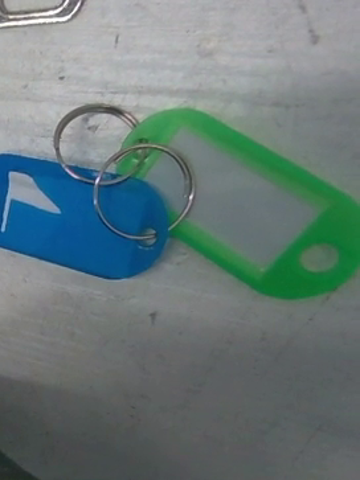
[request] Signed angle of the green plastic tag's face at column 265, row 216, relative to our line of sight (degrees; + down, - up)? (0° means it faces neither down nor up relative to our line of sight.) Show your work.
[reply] Normal (right, down, forward): (-0.09, 0.12, -0.99)
Result: 5
